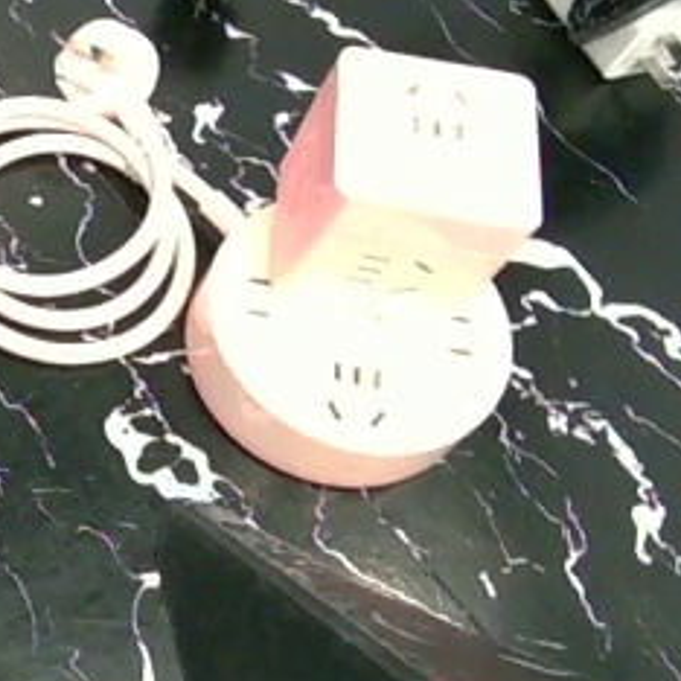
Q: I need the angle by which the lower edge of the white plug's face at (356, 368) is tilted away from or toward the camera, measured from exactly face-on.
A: 26 deg toward
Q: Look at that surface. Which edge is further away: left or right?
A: right
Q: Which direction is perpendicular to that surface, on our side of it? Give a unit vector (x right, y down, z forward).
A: x=0.36, y=-0.43, z=-0.83
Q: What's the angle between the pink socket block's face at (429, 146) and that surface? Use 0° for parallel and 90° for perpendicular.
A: 2 deg
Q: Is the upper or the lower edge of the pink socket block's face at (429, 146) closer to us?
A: lower
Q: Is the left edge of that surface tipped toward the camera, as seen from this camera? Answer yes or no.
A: yes
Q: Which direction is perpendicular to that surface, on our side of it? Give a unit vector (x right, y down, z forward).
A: x=0.35, y=-0.47, z=-0.81
